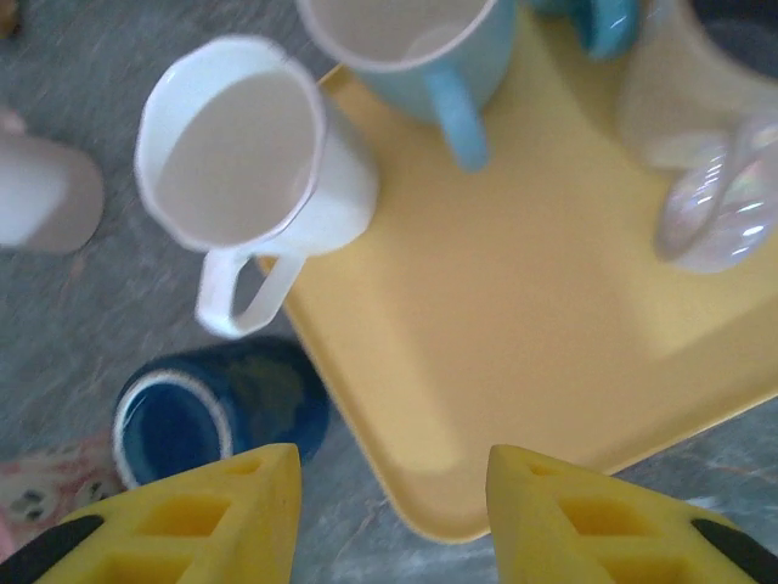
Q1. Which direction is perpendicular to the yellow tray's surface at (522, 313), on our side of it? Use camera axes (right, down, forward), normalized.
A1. (-0.30, 0.00, -0.95)

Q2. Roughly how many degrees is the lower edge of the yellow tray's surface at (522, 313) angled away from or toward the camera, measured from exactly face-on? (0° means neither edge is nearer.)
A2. Away by 2 degrees

